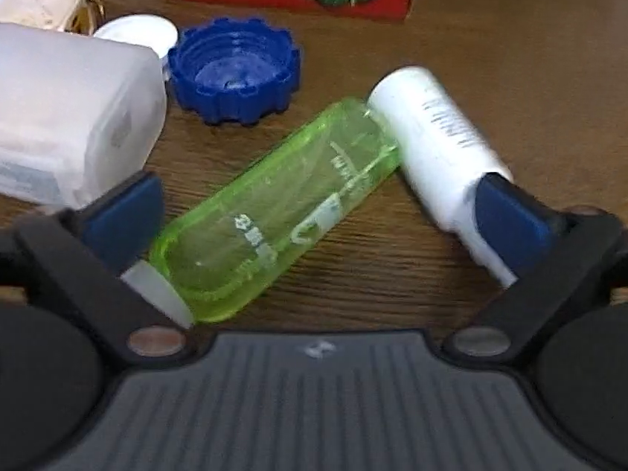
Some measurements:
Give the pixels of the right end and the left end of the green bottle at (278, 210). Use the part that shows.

(381, 117) and (172, 299)

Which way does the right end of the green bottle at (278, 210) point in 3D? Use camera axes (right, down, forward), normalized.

x=0.65, y=-0.63, z=0.43

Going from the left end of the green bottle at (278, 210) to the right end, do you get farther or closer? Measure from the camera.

farther

